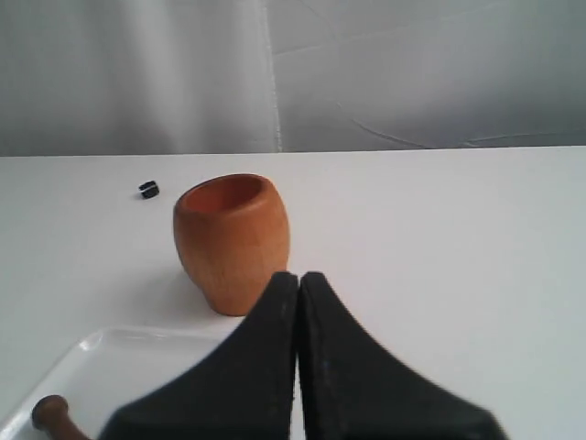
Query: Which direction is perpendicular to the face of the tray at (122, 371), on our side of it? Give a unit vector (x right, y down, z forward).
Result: [-0.14, -0.85, -0.50]
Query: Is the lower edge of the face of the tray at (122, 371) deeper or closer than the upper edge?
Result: closer
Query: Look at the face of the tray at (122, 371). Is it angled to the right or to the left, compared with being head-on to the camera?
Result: left
